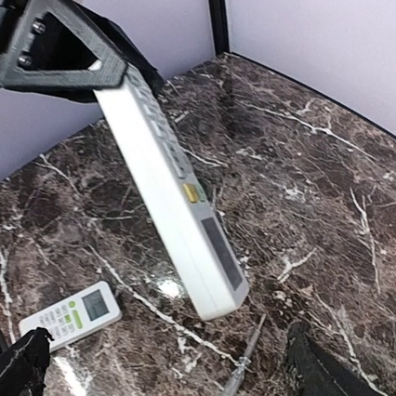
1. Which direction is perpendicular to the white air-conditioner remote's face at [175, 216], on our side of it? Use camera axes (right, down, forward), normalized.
(-0.25, -0.05, -0.97)
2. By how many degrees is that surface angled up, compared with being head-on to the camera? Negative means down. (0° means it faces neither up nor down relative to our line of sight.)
0
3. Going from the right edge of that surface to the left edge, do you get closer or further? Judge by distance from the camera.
further
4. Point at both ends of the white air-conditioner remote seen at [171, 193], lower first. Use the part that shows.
[229, 312] and [113, 74]
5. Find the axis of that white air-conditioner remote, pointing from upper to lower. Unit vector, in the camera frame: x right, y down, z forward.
(0.44, 0.88, -0.15)
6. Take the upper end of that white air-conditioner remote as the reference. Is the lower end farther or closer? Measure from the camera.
closer
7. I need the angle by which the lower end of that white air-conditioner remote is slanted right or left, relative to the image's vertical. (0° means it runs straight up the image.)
26 degrees right
